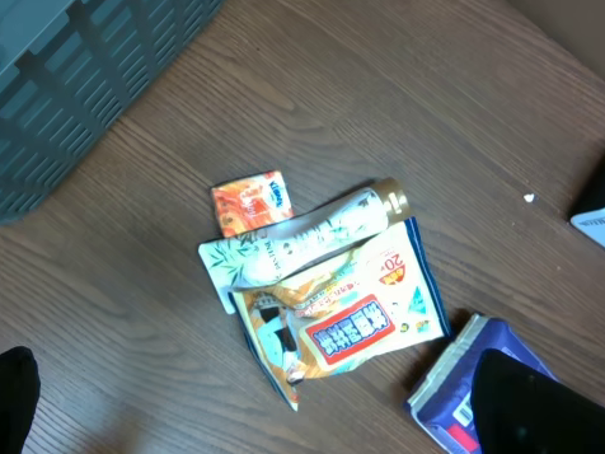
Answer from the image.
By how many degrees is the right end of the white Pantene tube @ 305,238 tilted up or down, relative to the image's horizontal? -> Up by 23 degrees
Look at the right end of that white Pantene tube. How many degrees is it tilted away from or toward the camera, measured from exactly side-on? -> Away by 4 degrees
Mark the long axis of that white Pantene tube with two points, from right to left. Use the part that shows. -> 405,196 and 209,278
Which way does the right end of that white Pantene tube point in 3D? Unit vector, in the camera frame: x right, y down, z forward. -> x=0.92, y=-0.39, z=0.06
